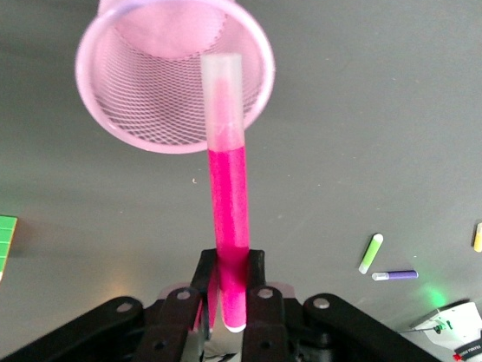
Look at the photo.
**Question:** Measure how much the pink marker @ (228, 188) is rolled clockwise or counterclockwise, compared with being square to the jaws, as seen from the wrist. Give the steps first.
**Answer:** Ends: lower (236, 331); upper (221, 54)
Axis, upper to lower (right, down, forward): x=0.03, y=0.91, z=0.41
Fingers: x=0.04, y=-0.16, z=0.99
Result: 0°

